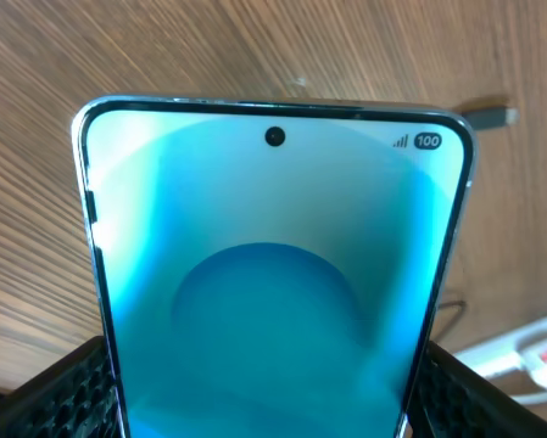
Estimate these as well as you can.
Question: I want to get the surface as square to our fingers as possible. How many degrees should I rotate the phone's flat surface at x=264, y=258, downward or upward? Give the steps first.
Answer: Normal (right, down, forward): x=-0.02, y=0.38, z=-0.93
Fingers: x=-0.01, y=-0.44, z=0.90
Result: Turn it 4° downward

